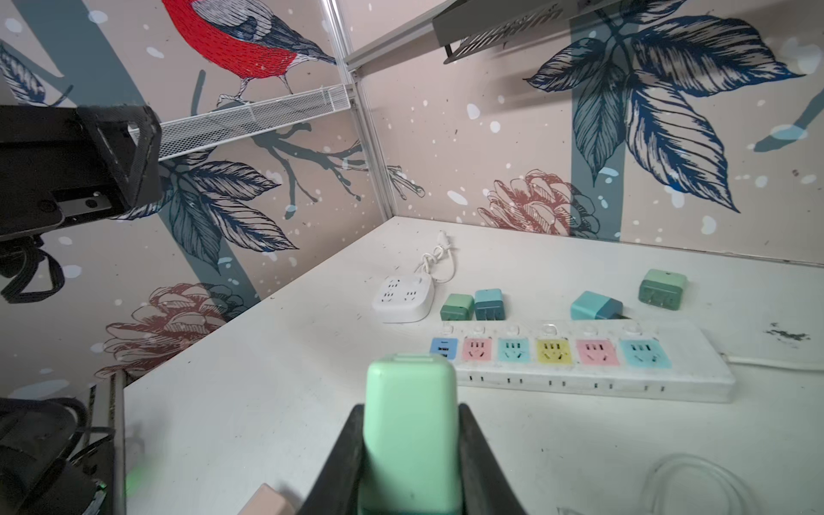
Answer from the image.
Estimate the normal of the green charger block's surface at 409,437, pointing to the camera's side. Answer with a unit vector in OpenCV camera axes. (-0.03, -0.27, -0.96)
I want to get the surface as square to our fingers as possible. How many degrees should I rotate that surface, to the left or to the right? Turn it 3° right.
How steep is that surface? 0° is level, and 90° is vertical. 48°.
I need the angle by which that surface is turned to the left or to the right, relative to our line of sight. 2° left.
